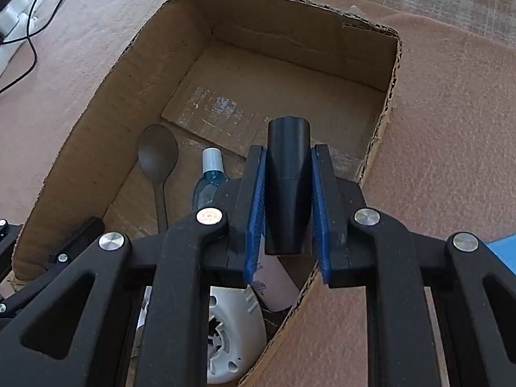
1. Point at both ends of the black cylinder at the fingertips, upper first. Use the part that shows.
<289, 117> and <286, 255>
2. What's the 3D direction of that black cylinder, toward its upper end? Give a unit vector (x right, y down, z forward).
x=0.05, y=-0.98, z=0.17
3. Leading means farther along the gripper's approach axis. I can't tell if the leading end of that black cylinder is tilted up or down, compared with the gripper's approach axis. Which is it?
up
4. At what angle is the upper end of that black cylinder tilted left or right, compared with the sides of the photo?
1° right
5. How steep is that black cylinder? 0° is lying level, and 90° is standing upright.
1°
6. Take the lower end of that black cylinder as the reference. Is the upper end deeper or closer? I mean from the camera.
deeper
